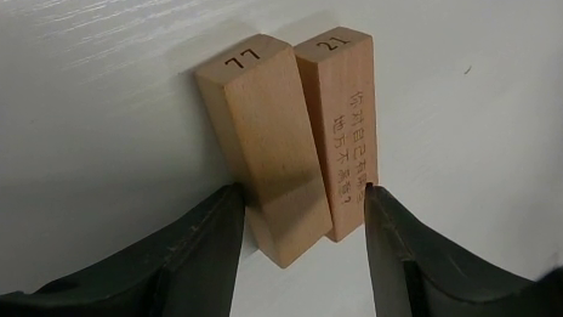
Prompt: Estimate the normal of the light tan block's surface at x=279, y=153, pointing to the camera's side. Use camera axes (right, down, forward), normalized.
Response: [0.62, 0.38, -0.69]

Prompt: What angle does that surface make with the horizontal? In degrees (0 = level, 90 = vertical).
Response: 1 degree

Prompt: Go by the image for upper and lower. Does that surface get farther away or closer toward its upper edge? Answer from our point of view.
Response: closer

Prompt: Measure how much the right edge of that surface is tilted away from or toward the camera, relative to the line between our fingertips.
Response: away by 42 degrees

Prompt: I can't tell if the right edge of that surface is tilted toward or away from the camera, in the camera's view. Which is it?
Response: away

